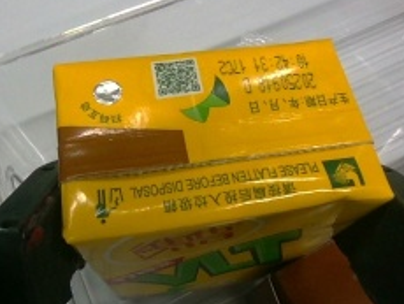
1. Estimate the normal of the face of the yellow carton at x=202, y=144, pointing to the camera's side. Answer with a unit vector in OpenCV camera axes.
[0.10, -0.40, -0.91]
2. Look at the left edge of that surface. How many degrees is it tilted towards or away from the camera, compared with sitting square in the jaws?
Towards by 2°
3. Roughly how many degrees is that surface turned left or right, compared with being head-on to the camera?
Right by 6°
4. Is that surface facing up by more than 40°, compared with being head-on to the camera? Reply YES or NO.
NO
